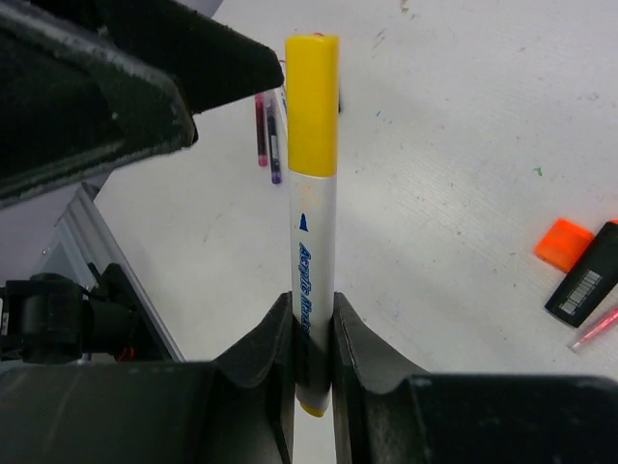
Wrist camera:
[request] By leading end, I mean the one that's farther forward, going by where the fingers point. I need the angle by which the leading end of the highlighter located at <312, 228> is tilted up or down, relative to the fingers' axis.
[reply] 67 deg up.
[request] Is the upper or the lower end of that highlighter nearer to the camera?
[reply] The upper end.
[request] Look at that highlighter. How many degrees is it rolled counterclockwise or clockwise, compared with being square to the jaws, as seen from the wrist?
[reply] 0 deg.
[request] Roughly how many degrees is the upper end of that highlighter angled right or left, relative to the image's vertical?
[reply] 1 deg left.
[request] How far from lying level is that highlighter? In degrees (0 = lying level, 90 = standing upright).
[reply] 36 deg.
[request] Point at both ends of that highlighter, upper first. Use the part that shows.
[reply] <310, 36> and <313, 416>
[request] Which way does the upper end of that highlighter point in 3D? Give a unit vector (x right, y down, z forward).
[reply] [-0.01, -0.89, -0.45]
